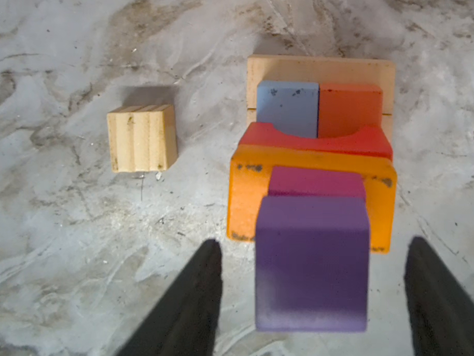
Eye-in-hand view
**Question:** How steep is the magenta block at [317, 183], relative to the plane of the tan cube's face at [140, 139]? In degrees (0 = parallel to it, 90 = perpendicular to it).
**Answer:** 2 degrees

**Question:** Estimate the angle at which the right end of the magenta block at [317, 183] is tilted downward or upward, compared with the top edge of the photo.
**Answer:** down by 4 degrees

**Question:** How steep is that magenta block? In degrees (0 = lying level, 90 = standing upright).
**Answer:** 2 degrees

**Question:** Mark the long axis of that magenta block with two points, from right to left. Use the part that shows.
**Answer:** [364, 186] and [269, 180]

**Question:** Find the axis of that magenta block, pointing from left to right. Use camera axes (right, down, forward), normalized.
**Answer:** (0.97, 0.09, -0.21)

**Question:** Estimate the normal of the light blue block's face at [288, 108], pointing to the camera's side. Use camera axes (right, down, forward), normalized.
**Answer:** (-0.23, 0.38, -0.90)

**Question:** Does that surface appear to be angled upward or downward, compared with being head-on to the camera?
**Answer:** down

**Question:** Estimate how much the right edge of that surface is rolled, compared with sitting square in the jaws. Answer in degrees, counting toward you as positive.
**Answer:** 2

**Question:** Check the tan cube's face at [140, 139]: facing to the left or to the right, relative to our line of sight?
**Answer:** left

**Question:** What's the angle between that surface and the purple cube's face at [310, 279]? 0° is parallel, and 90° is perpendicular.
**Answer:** 0 degrees

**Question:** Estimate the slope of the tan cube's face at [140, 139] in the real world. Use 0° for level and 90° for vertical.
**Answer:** 0 degrees

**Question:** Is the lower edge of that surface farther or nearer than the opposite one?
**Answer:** farther

